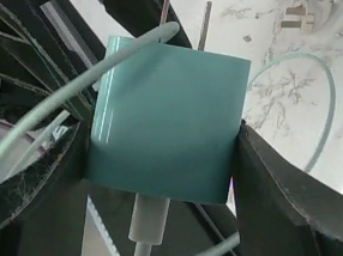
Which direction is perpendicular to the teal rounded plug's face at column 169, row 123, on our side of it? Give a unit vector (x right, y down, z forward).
(0.05, 0.09, -0.99)

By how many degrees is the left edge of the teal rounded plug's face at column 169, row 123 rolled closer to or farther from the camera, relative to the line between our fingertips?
2 degrees closer.

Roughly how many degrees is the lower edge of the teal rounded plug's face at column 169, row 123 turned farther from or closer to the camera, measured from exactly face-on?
5 degrees farther.

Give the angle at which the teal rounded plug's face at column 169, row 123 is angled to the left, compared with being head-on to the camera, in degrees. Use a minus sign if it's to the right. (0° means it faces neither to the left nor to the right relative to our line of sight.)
-3

